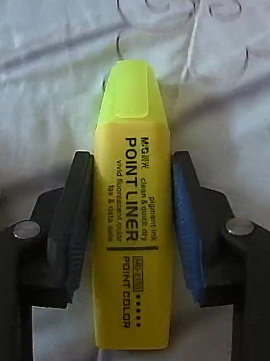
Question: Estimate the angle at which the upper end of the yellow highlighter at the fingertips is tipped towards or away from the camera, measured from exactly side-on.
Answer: away by 11°

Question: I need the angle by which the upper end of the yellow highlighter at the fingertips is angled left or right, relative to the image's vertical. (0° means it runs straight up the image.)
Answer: left by 1°

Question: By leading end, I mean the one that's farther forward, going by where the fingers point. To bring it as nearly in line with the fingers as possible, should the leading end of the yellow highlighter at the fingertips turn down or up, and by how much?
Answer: turn it down by 45°

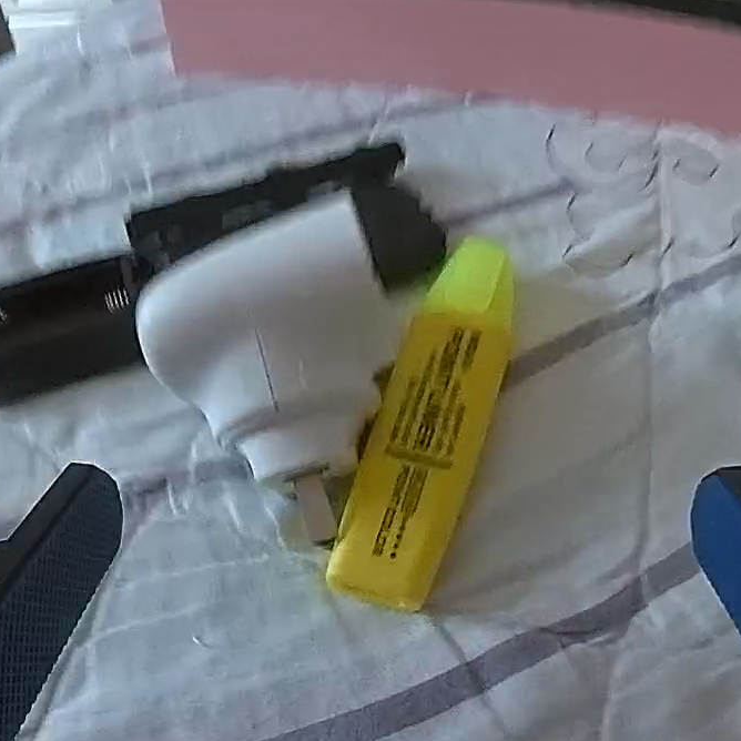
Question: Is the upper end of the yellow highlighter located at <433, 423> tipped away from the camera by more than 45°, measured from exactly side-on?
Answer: no

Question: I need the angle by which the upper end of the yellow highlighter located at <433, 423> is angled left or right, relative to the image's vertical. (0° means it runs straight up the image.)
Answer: right by 18°

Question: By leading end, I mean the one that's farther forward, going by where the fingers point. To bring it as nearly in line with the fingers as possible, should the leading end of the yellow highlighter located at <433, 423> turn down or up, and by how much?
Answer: turn it down by 32°

